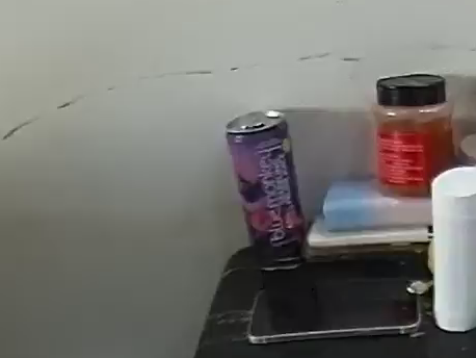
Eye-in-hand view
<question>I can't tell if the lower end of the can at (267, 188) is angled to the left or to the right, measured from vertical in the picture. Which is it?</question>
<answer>Right.</answer>
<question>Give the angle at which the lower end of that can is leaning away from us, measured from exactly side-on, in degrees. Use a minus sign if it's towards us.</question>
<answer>24</answer>
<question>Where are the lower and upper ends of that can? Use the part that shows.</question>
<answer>(286, 264) and (249, 112)</answer>
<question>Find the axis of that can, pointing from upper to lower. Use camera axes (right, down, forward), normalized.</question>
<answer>[0.24, 0.90, 0.37]</answer>
